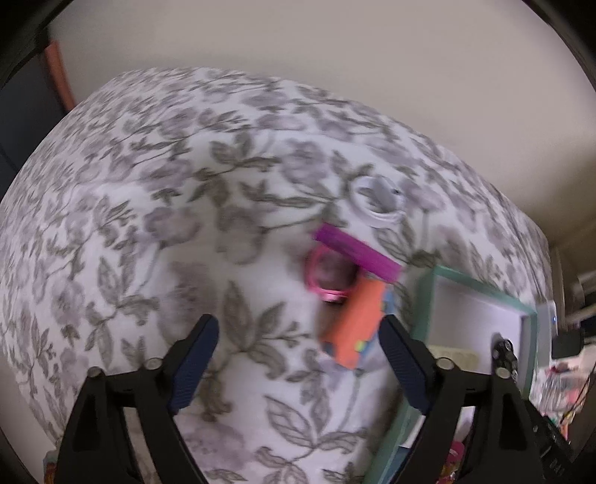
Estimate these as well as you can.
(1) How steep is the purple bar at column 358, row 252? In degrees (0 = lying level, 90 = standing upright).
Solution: 3 deg
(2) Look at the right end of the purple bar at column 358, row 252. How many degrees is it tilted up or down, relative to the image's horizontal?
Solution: 32 deg down
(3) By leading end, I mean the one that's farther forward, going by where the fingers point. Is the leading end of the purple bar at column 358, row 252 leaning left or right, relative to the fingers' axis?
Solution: Left
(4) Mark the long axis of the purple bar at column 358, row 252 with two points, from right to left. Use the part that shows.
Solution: column 397, row 277 and column 317, row 228
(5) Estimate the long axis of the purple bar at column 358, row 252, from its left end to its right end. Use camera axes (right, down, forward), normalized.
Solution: x=0.84, y=0.51, z=-0.20
